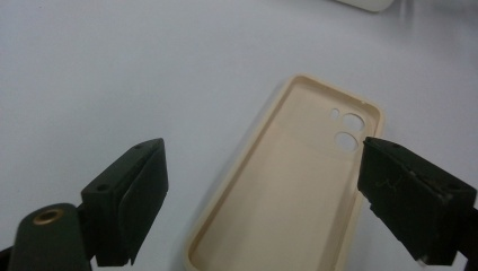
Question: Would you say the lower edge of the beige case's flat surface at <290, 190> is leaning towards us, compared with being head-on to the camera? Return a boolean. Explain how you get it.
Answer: Normal (right, down, forward): (0.09, -0.53, -0.84)
Result: True

